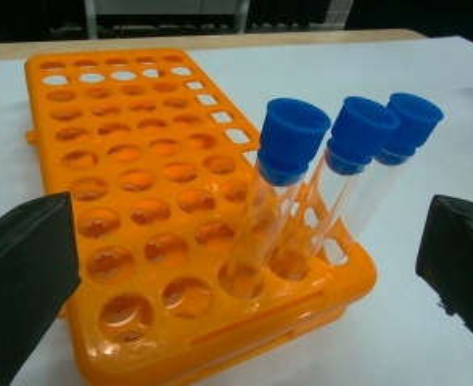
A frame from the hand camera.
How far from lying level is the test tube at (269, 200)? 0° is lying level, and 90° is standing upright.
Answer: 85 degrees
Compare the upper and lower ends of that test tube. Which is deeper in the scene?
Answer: the lower end
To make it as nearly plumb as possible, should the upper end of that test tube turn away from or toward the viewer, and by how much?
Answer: turn it 5 degrees away from the viewer
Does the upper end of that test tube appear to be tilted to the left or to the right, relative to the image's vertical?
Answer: to the right
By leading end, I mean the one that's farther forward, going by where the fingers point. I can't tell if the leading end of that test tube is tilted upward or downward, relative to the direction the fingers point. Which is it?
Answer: downward
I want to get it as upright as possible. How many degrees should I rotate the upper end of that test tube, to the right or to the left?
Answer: turn it 1 degree to the left
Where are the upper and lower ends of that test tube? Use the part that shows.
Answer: (303, 101) and (236, 296)
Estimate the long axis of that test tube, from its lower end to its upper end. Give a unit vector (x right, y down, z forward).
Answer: [0.15, -0.67, -0.73]
